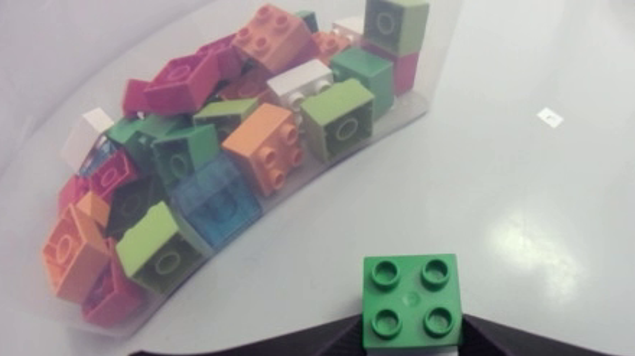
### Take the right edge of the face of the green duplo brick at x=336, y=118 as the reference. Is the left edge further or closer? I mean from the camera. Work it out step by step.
Normal (right, down, forward): (0.55, 0.65, -0.52)
Result: Closer.

